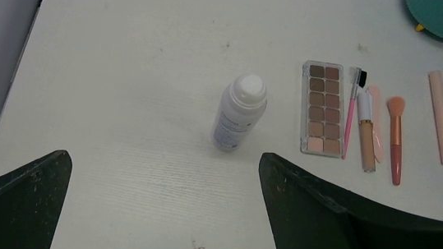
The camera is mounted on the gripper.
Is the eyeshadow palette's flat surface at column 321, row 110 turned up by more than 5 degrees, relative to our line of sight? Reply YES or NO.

YES

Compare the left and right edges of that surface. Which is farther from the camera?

right

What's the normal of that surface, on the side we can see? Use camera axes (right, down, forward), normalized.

x=0.10, y=-0.31, z=-0.95

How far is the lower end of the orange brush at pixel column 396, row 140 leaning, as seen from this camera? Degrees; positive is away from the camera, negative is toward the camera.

-19

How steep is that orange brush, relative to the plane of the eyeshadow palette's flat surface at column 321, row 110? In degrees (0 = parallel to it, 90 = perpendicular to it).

0 degrees

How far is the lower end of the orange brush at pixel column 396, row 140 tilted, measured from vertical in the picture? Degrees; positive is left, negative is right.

0

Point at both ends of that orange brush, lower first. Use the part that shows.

column 396, row 185 and column 396, row 96

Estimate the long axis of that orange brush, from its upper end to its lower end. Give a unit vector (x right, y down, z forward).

x=-0.17, y=0.93, z=-0.33

